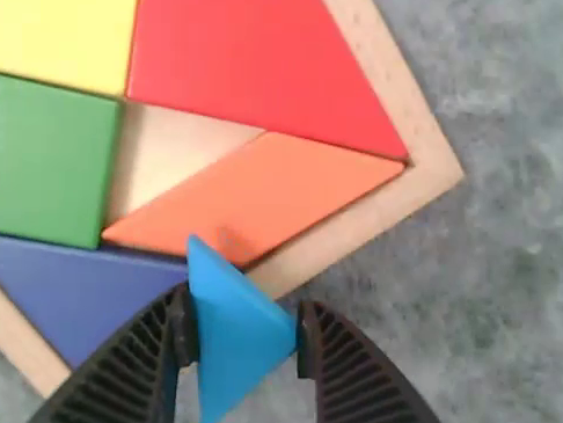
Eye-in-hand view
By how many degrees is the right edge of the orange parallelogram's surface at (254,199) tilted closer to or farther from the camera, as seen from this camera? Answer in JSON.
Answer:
{"direction": "farther", "degrees": 2}
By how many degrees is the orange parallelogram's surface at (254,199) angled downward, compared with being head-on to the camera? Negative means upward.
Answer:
11
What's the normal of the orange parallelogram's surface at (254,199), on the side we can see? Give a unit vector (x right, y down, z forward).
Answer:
(0.08, 0.21, -0.97)
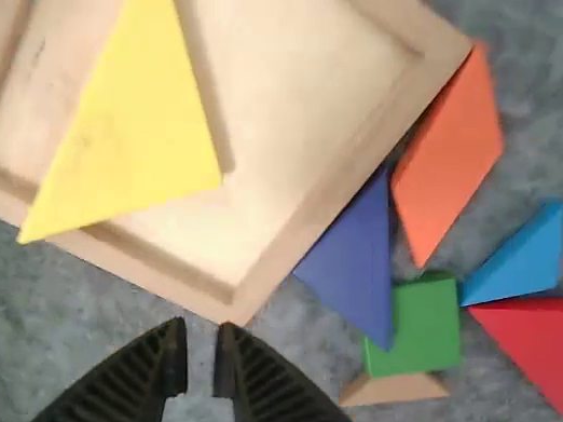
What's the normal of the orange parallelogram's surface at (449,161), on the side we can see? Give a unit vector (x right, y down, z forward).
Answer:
(0.07, 0.44, -0.89)
